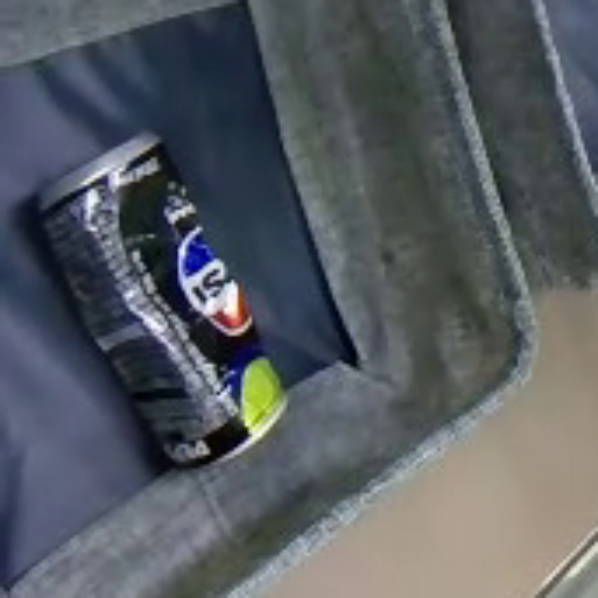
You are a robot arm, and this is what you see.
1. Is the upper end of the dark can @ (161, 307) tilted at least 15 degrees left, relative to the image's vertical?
Yes.
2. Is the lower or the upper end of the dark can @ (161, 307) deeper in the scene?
Lower.
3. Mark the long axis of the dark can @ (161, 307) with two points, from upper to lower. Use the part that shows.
(87, 160) and (245, 450)
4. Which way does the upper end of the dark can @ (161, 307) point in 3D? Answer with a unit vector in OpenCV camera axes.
(-0.49, -0.84, -0.24)
